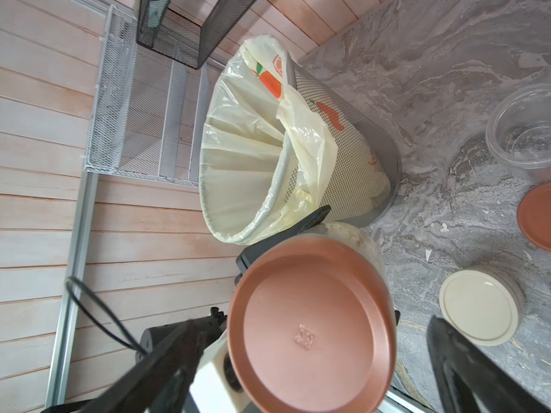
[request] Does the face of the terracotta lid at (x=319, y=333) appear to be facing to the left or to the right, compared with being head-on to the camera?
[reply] To the left
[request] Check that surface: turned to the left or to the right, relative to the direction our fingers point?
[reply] To the left
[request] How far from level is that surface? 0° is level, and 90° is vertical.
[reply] 33 degrees
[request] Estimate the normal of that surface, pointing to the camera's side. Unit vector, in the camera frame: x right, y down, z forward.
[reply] x=-0.39, y=0.06, z=-0.92
